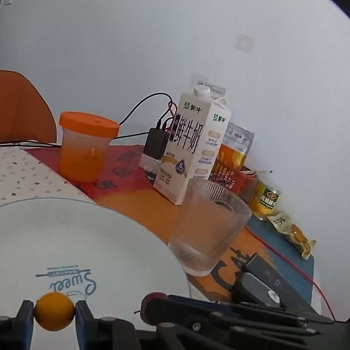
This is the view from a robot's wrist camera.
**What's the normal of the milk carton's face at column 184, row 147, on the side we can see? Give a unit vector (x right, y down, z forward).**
(-0.64, -0.02, -0.77)

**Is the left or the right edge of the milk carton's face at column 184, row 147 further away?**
The left edge

